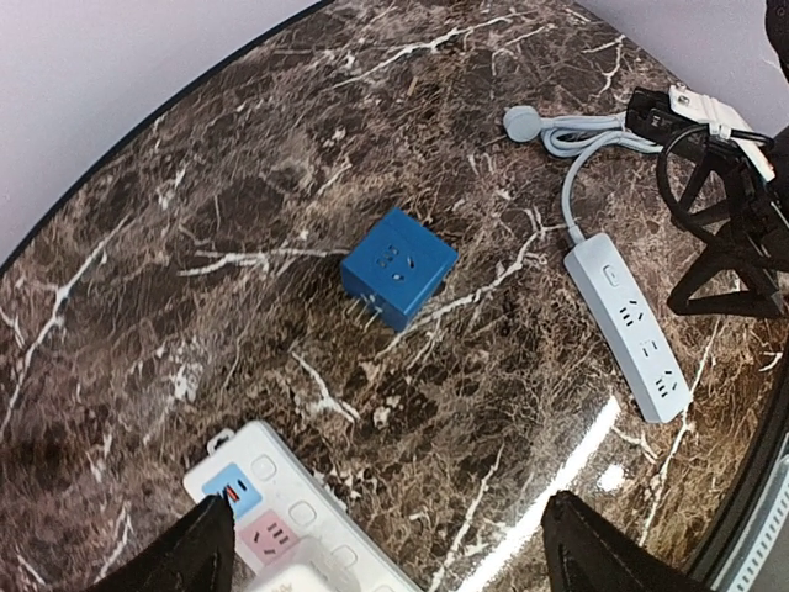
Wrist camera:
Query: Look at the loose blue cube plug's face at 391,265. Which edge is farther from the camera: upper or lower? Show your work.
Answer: Normal (right, down, forward): x=0.06, y=-0.28, z=-0.96
Result: The upper edge.
